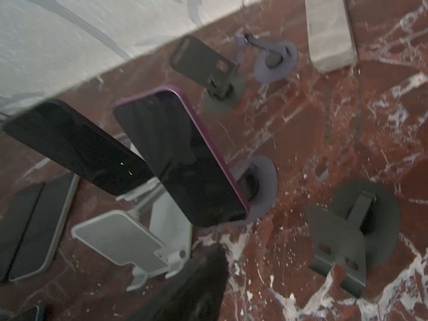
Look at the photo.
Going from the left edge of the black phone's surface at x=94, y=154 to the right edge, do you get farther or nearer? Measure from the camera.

Nearer

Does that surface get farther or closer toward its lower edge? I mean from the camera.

Farther

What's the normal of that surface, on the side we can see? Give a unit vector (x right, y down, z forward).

[-0.11, 0.68, -0.73]

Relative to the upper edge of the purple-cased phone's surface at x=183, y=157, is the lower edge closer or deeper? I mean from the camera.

Deeper

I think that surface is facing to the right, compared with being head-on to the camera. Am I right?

No

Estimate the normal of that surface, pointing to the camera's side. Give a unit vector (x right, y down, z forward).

[-0.44, 0.55, -0.71]

